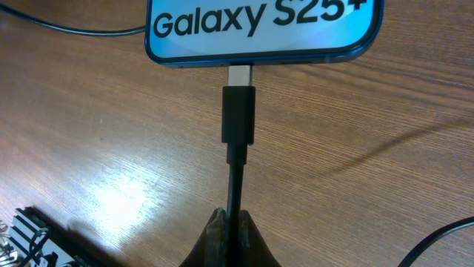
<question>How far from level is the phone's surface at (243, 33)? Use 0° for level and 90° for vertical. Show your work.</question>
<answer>Normal (right, down, forward): [-0.36, 0.03, -0.93]
Up: [-0.39, -0.10, -0.92]
Result: 8 deg</answer>
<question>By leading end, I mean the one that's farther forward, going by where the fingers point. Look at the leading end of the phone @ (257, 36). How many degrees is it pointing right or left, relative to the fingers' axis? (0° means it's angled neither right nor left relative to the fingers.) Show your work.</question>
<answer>Ends: left (144, 38); right (378, 35)
Axis, right to left (right, down, forward): [-0.93, -0.13, 0.35]
Fingers: [0.00, -0.42, 0.91]
Result: 68 deg left</answer>
